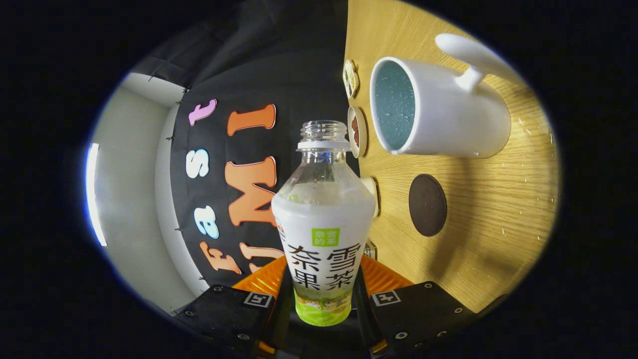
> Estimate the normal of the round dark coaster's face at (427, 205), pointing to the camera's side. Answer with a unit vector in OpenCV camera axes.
x=-1.00, y=0.05, z=0.02
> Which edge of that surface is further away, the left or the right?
left
